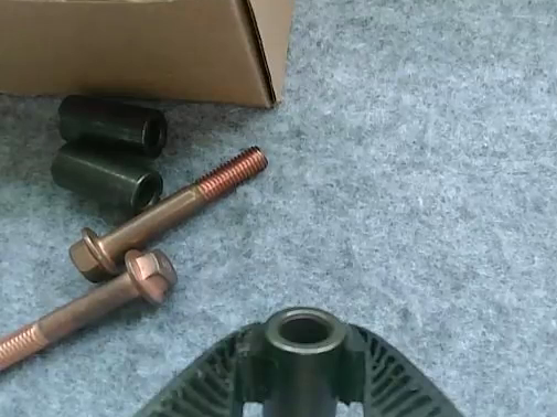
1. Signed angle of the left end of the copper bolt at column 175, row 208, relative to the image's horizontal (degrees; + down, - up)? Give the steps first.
Ends: left column 77, row 267; right column 264, row 155
Result: 31
